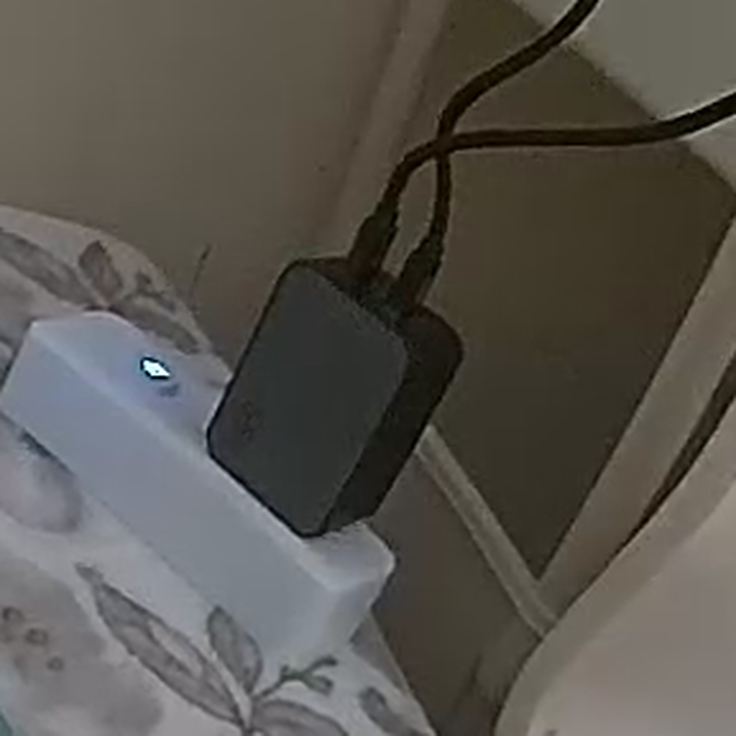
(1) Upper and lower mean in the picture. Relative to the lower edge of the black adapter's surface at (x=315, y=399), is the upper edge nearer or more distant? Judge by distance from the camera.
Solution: nearer
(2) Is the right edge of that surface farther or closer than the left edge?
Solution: closer
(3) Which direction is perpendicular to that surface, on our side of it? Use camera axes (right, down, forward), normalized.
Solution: [-0.39, 0.16, -0.91]
